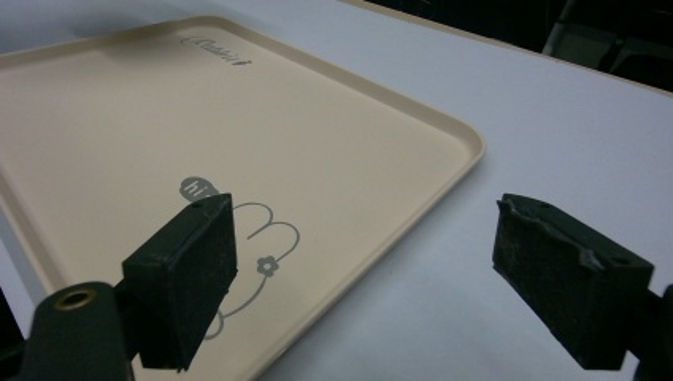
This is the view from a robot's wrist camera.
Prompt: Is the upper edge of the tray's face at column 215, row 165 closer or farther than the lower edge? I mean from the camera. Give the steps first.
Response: Normal (right, down, forward): (0.05, -0.73, -0.68)
Result: Farther.

